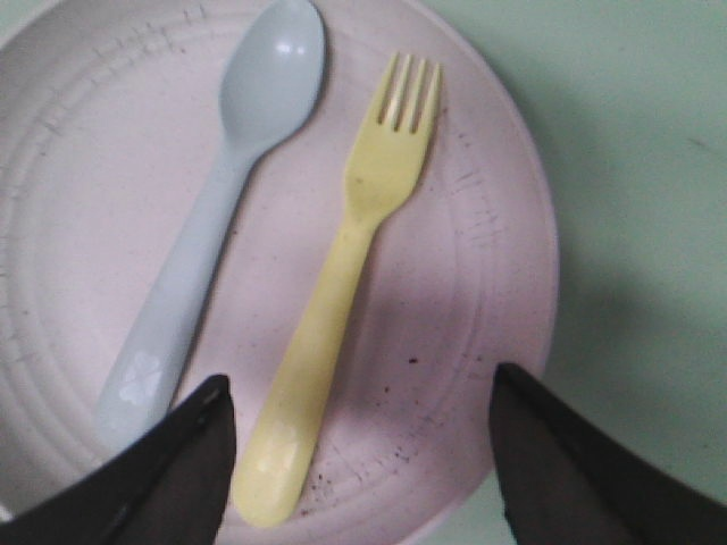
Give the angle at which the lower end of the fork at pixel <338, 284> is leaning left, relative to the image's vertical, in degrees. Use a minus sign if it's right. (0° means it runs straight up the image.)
20
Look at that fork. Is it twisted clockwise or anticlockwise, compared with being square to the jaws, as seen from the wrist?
Clockwise
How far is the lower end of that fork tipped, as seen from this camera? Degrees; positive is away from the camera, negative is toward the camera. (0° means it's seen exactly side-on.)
-3
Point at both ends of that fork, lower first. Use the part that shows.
<250, 524> and <422, 58>
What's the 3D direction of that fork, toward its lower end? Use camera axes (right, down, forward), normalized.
(-0.34, 0.94, -0.08)
